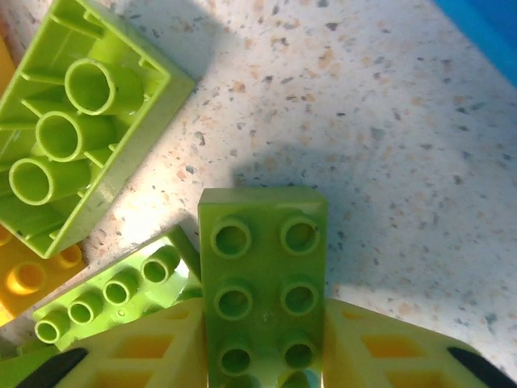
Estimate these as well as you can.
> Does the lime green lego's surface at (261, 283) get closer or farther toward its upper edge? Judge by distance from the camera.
closer
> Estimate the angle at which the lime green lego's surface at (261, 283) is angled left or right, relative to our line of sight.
right by 3°
